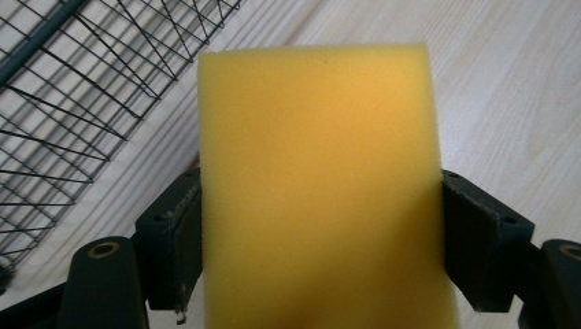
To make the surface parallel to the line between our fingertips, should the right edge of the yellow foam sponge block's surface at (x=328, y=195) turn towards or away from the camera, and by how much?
Turn it 2° towards the camera

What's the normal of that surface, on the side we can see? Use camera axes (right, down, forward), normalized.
(0.03, -0.05, -1.00)

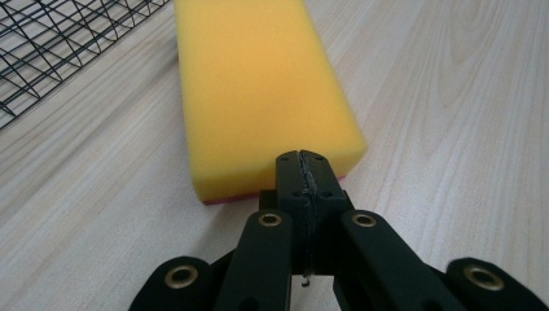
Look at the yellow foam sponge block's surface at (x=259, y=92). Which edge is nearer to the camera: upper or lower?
Lower

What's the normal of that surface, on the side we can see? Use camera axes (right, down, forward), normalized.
(0.10, -0.43, -0.90)

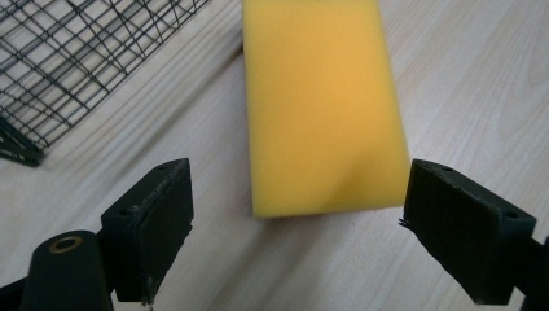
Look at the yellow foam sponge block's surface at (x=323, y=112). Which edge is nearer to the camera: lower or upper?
Lower

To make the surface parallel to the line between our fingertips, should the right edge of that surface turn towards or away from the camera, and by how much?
Turn it 3° towards the camera

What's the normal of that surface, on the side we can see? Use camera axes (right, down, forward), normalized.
(0.05, -0.22, -0.98)

